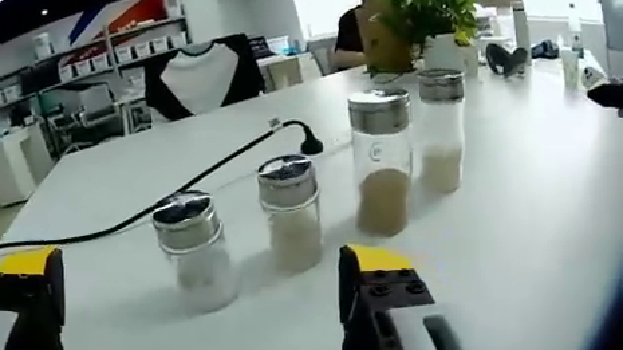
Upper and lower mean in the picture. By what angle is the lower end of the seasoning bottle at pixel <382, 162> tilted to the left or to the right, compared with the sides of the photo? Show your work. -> Ends: lower <381, 235>; upper <376, 88>
Result: to the right by 2°
